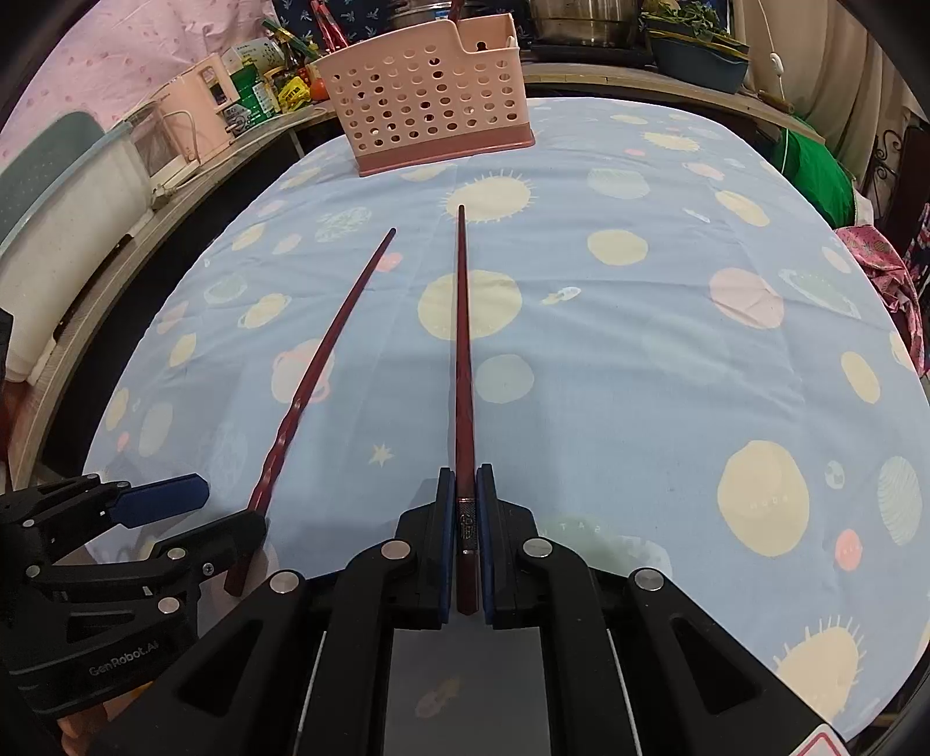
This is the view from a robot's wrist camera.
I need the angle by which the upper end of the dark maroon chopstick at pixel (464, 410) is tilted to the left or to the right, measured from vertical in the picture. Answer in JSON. {"direction": "left", "degrees": 1}
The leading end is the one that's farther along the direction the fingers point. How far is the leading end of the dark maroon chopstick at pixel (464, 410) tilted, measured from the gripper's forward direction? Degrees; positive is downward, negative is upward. -42
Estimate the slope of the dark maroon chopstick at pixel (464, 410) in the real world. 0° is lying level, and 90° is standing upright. 1°
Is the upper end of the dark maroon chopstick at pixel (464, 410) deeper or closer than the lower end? deeper
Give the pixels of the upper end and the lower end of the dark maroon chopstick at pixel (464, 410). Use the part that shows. (461, 205) and (468, 614)
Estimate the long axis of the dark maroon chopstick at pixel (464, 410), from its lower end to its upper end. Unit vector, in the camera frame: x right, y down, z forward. (-0.02, -0.81, 0.58)
